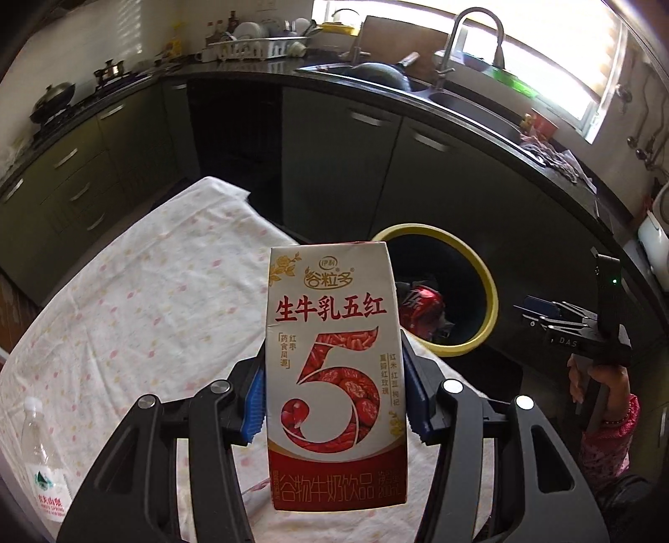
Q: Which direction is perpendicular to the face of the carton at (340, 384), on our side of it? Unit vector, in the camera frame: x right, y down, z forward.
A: [-0.02, -0.45, -0.89]
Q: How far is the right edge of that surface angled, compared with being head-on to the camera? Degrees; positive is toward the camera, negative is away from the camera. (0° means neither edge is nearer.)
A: 0
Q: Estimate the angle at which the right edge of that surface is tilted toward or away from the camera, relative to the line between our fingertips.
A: toward by 3 degrees
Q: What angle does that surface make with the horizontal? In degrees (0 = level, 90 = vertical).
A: 12 degrees
